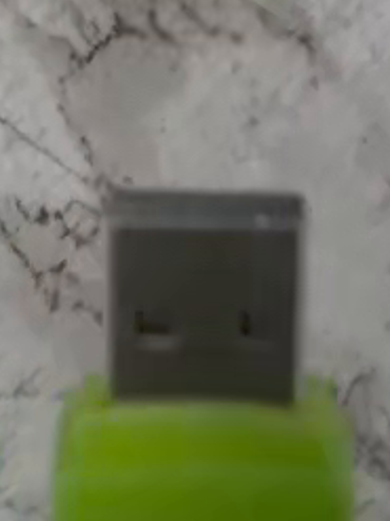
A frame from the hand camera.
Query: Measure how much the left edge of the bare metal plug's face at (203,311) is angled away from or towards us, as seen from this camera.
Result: away by 3°
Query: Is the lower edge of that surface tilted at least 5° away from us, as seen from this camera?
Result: yep
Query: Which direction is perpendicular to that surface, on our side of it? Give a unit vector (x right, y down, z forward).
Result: x=-0.05, y=0.27, z=-0.96
